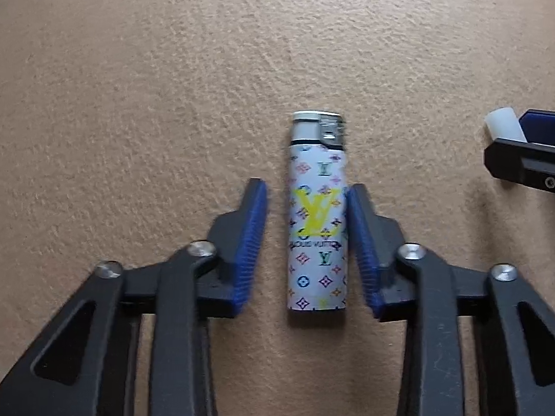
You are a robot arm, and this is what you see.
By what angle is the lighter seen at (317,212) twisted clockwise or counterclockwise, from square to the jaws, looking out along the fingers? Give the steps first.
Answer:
Ends: upper (317,111); lower (317,312)
Axis, lower to upper (right, down, forward): (0.03, -0.99, 0.10)
Fingers: (0.07, -0.55, 0.83)
Result: 0 deg
